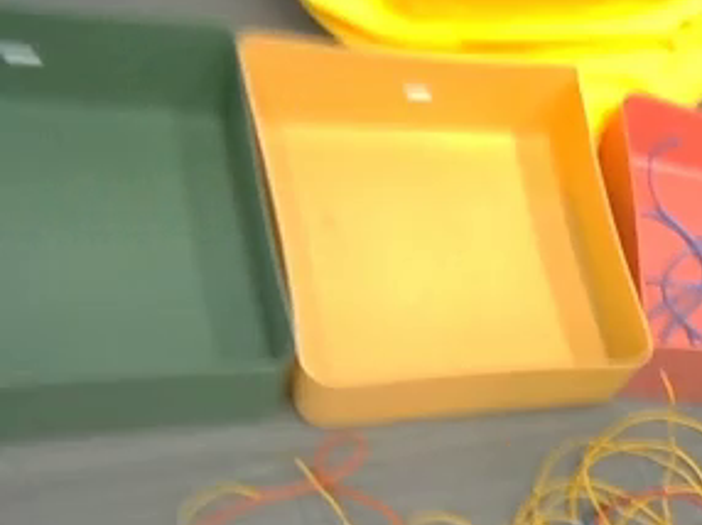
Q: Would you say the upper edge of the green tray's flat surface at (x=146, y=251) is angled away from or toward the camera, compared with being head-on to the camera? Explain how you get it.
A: Normal (right, down, forward): [0.13, -0.55, -0.82]
Result: Away
